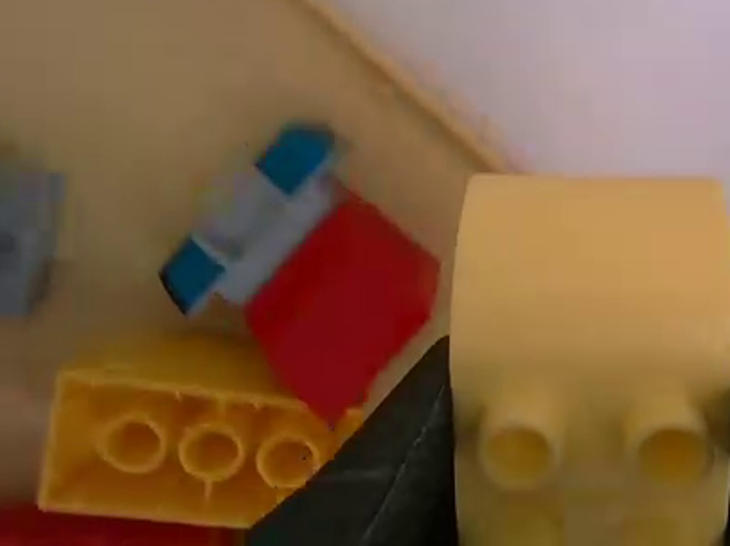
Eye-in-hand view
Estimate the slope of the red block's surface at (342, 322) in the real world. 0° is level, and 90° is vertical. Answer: 24°.
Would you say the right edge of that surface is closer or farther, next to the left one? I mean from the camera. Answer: Closer.
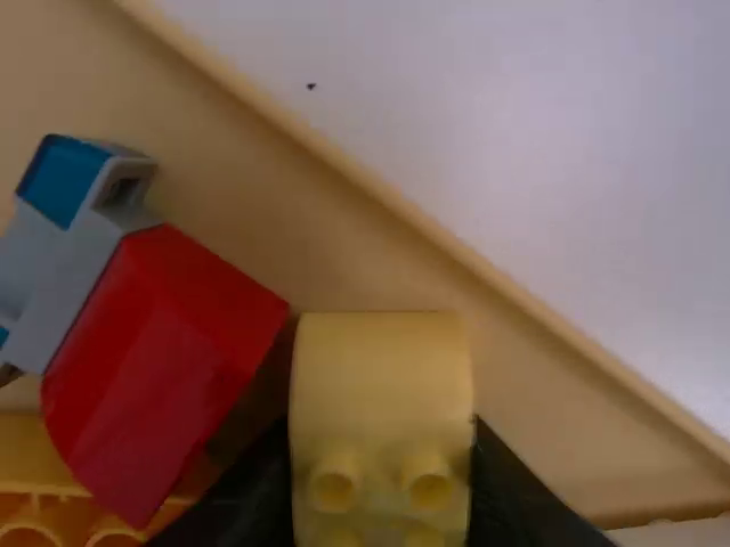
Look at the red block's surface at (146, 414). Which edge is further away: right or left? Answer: Left.
